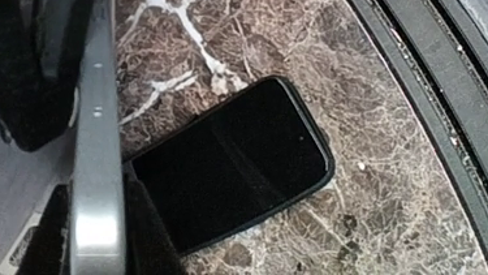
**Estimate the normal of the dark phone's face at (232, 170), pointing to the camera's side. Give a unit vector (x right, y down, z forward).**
(-0.28, -0.05, -0.96)

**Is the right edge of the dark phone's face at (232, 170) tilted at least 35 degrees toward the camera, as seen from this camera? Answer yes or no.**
no

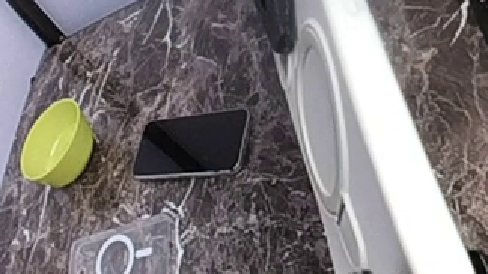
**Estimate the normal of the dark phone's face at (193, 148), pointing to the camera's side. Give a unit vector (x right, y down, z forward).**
(-0.50, -0.51, -0.70)

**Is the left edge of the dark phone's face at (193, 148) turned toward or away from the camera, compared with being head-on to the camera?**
away

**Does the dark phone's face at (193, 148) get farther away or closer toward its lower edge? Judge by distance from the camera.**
closer

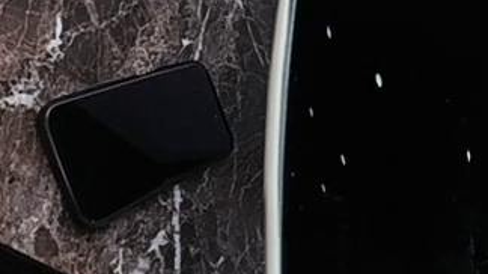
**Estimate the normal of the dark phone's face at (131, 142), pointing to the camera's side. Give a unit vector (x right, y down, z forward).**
(0.73, -0.21, -0.65)

